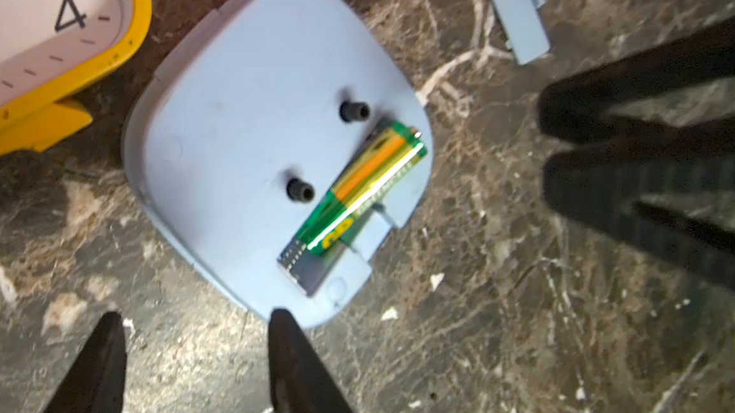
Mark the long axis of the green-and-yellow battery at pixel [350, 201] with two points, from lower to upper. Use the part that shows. [288, 274] and [413, 127]
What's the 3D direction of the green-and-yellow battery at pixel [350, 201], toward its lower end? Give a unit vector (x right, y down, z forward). x=-0.65, y=0.74, z=-0.16
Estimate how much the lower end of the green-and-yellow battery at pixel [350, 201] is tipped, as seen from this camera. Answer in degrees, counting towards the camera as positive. 8
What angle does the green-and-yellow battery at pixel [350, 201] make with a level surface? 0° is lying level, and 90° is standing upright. 9 degrees
